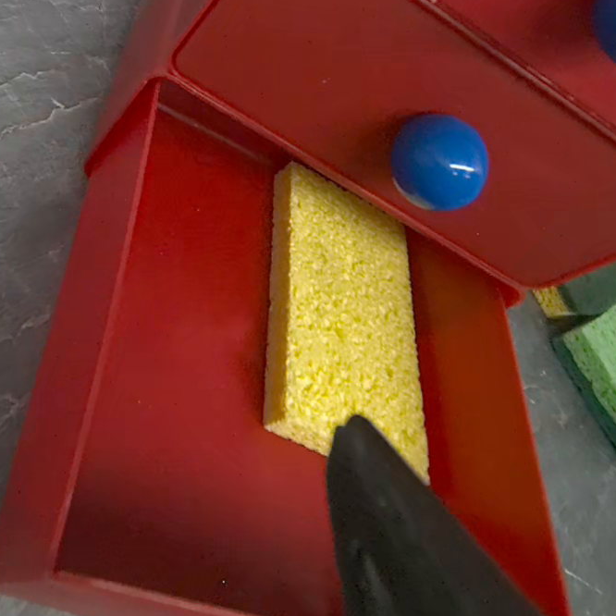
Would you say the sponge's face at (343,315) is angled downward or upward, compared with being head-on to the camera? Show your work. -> Normal (right, down, forward): (0.64, -0.31, -0.70)
Result: up
